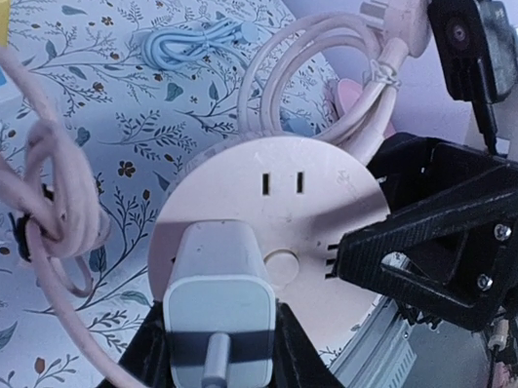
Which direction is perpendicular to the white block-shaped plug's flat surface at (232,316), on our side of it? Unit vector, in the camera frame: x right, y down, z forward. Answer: [0.11, 0.22, -0.97]
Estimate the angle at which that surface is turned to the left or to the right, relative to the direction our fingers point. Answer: 0°
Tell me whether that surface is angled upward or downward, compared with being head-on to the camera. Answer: Downward
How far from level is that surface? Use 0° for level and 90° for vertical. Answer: 50°
